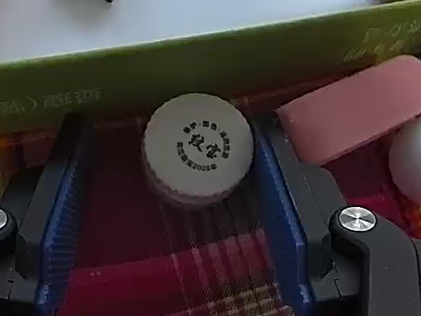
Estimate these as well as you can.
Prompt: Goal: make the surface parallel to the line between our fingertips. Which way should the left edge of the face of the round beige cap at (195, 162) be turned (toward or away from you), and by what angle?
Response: turn it away from me by 4 degrees

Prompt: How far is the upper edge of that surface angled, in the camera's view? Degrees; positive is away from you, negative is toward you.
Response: 12

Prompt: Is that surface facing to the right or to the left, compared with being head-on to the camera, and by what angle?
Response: to the right by 8 degrees

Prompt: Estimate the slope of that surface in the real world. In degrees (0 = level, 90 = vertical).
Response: 6 degrees

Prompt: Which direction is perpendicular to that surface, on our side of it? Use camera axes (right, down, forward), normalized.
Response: x=0.16, y=-0.22, z=-0.96

